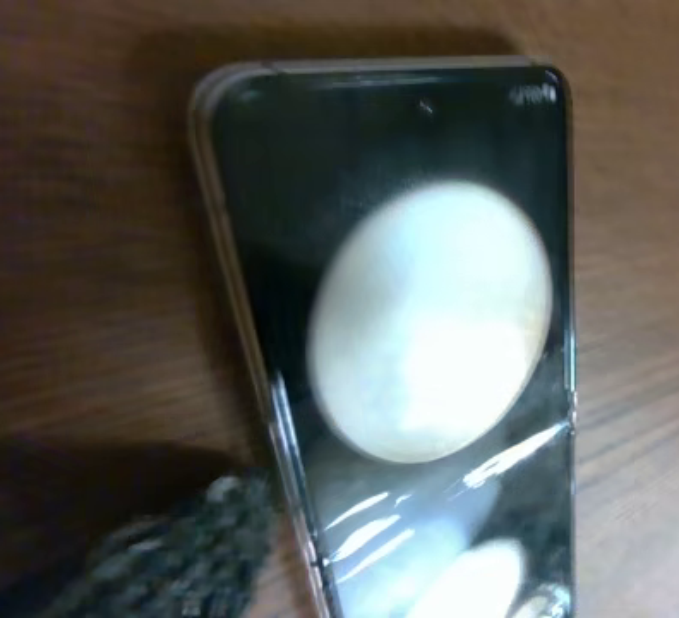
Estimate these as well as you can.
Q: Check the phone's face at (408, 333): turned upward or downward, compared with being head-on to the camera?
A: down
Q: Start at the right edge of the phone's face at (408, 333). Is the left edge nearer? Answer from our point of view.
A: yep
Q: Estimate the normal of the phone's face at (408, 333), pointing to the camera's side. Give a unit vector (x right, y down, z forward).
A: x=0.43, y=0.27, z=-0.86
